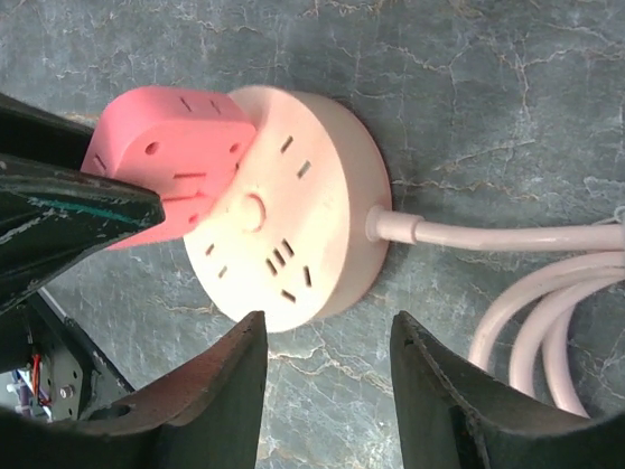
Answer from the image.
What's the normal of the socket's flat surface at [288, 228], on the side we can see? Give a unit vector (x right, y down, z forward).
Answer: x=-0.62, y=0.10, z=-0.78
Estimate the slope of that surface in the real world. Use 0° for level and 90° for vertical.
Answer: 2 deg
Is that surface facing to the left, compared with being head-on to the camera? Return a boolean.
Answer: true
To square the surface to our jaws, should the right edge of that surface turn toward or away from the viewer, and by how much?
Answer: turn it 36 deg away from the viewer
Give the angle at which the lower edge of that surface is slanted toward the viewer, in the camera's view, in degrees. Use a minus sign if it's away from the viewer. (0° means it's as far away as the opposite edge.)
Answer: -7
